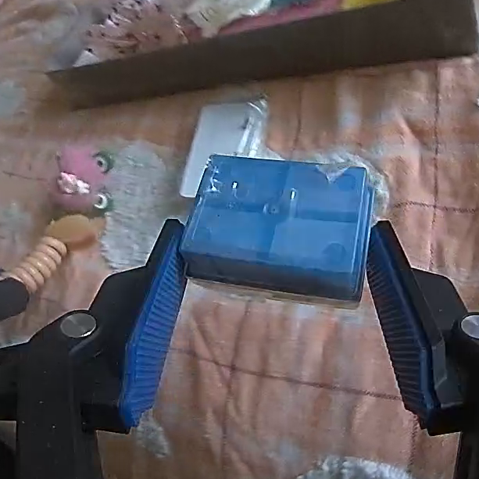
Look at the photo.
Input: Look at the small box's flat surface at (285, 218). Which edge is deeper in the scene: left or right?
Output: Left.
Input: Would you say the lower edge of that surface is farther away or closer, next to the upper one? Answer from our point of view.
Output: Closer.
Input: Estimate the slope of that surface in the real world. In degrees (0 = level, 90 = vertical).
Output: 9°.
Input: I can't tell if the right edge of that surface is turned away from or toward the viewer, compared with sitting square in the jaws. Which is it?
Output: Toward.
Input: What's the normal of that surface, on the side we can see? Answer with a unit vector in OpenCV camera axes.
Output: (-0.29, -0.46, -0.84)
